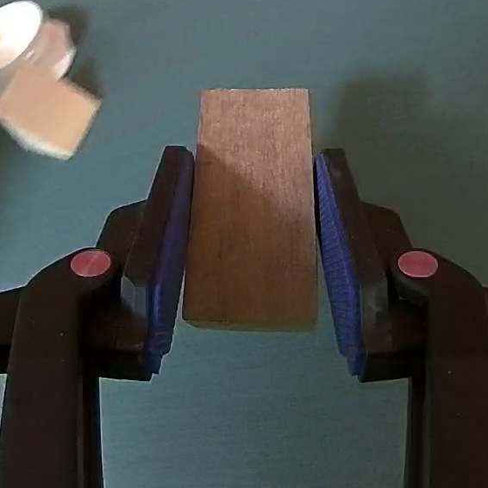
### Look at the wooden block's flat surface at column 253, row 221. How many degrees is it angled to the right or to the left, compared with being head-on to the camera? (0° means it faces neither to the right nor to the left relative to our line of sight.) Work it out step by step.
Normal (right, down, forward): (-0.09, -0.26, -0.96)
Result: 5 degrees left

